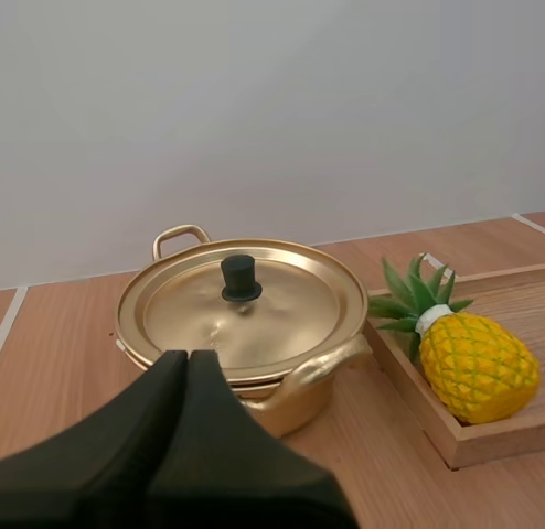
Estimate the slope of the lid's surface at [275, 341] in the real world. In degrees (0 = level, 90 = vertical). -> 2°
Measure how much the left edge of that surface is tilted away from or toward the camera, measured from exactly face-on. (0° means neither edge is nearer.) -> 1° away from the camera
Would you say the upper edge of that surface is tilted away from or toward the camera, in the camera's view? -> away from the camera
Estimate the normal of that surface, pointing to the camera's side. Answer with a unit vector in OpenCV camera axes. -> x=-0.02, y=-0.87, z=-0.49
